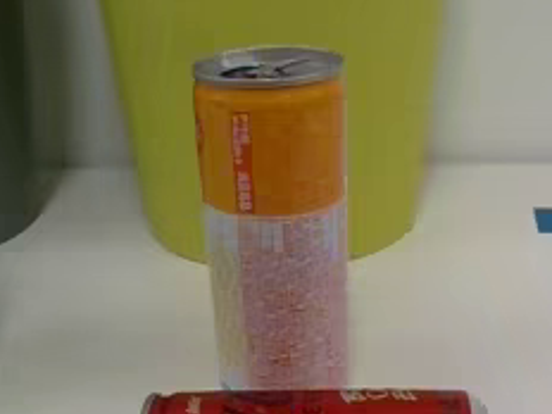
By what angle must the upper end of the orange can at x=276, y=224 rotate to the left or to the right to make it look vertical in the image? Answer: turn it right by 4 deg
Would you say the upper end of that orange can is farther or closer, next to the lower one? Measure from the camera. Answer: closer
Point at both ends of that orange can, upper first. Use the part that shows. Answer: x=264, y=48 and x=287, y=389
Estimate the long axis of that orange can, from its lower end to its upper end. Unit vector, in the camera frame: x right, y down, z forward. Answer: [-0.06, -0.93, -0.37]
